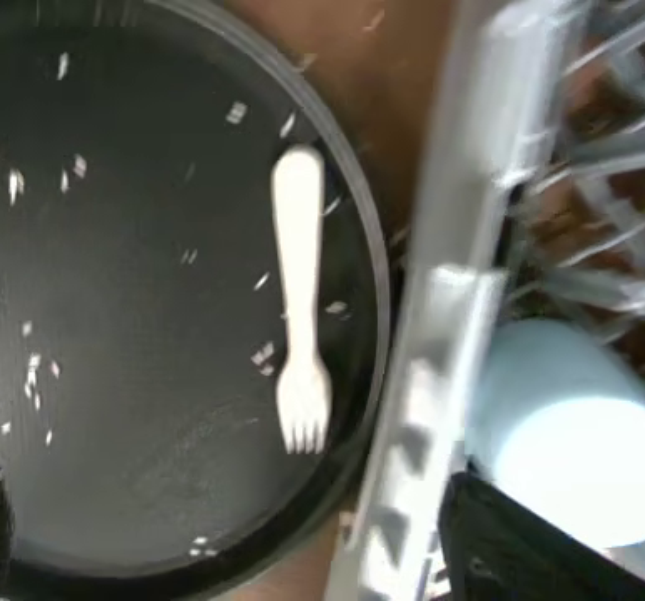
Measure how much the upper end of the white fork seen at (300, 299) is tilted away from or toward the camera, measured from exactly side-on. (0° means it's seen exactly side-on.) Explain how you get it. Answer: Ends: upper (293, 147); lower (306, 451)
Axis, lower to upper (right, down, forward): [-0.04, -0.99, -0.16]
Result: 10° toward
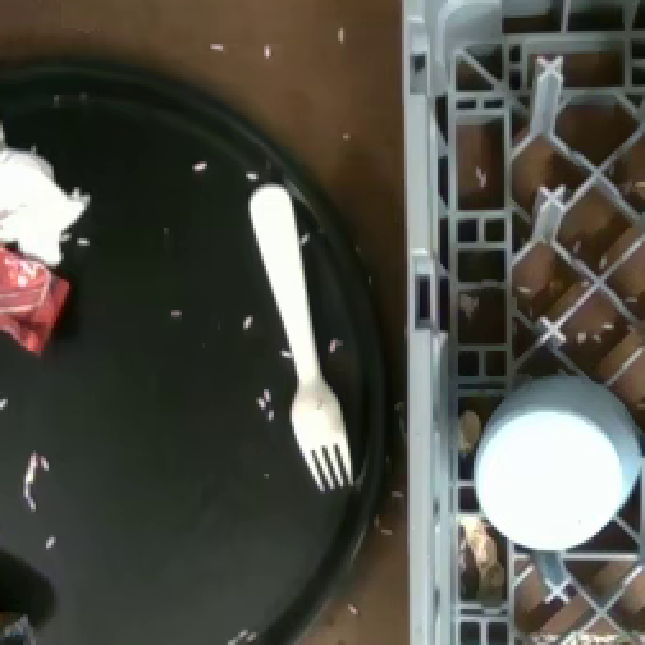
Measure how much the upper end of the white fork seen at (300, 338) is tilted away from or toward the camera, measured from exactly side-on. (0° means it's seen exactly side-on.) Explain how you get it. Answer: Ends: upper (266, 185); lower (334, 488)
Axis, lower to upper (right, down, forward): [-0.21, -0.96, 0.16]
Result: 9° away
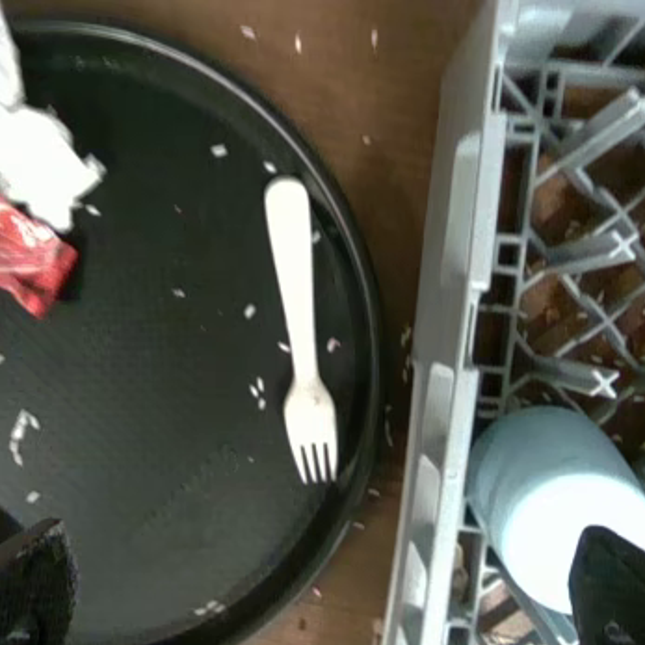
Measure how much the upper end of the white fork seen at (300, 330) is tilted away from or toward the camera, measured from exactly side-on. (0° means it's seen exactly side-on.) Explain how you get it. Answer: Ends: upper (282, 177); lower (318, 482)
Axis, lower to upper (right, down, forward): [-0.12, -0.99, 0.04]
Result: 2° away
